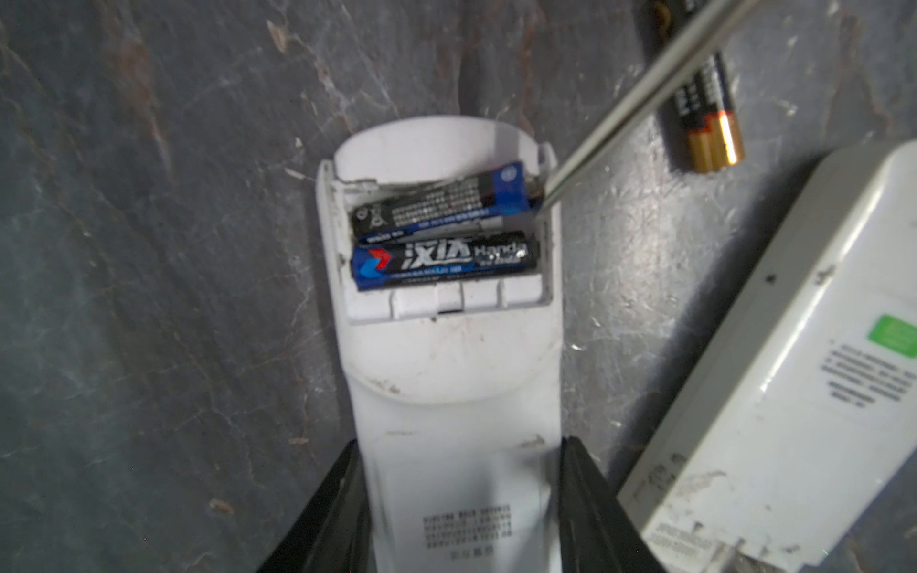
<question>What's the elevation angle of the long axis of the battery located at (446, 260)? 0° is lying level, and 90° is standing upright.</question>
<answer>7 degrees</answer>
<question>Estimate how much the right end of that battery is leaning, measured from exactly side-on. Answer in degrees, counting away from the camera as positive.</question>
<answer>2</answer>
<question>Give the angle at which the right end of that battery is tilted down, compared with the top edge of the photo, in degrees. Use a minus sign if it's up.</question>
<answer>-6</answer>
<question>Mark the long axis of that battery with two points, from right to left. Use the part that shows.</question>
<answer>(537, 250) and (351, 271)</answer>
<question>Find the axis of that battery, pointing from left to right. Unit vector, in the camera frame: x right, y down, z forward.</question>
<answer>(0.99, -0.11, 0.07)</answer>
